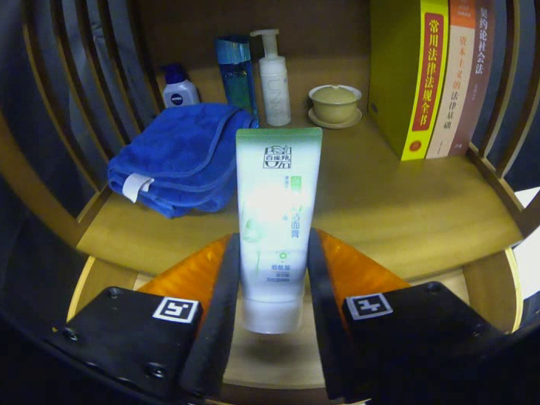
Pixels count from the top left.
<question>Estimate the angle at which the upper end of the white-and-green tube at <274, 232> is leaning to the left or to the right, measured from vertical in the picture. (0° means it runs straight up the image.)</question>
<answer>3° right.</answer>
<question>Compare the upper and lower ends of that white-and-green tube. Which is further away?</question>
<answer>Lower.</answer>
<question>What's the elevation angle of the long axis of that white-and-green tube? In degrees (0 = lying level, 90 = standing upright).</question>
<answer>50°.</answer>
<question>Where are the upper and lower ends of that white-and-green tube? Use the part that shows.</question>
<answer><279, 126> and <268, 334></answer>
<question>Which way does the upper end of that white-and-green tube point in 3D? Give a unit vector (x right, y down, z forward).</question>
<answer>(0.04, -0.97, -0.22)</answer>
